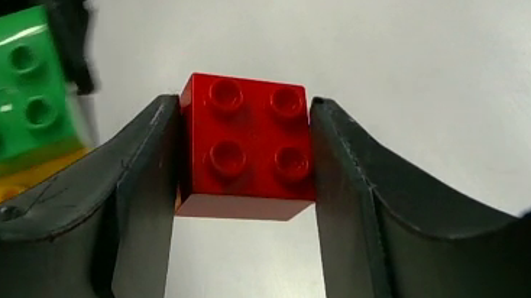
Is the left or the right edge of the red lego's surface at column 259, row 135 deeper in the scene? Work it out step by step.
Normal (right, down, forward): (0.30, -0.37, -0.88)
Result: the right edge
